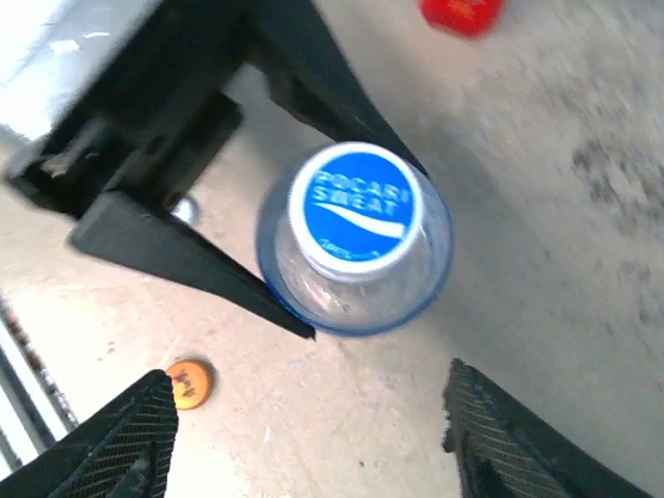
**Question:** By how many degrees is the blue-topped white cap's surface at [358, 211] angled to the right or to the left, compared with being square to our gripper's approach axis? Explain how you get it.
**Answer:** Normal (right, down, forward): [-0.01, -0.09, -1.00]
Fingers: [-0.04, -0.49, 0.87]
Result: 3° left

